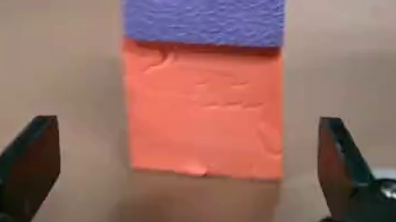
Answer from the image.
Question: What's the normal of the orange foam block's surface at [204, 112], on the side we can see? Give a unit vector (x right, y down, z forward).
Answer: x=-0.19, y=0.53, z=-0.83

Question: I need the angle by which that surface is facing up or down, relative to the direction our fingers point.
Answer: down by 9°

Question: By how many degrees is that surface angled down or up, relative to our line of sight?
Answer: down by 33°

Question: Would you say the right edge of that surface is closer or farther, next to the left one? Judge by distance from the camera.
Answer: closer

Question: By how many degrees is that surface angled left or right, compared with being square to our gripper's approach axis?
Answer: left by 8°

